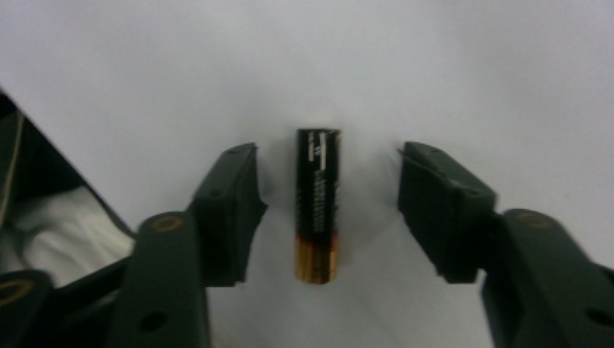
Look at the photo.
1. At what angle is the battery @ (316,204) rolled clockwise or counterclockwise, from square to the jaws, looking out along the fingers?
0°.
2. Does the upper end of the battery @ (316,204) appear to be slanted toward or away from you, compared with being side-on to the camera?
Toward me.
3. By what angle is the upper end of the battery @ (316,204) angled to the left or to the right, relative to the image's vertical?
To the right by 1°.
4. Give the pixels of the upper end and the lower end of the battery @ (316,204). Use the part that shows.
(317,129) and (315,283)
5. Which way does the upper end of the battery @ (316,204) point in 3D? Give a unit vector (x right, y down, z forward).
[0.00, -0.98, -0.17]
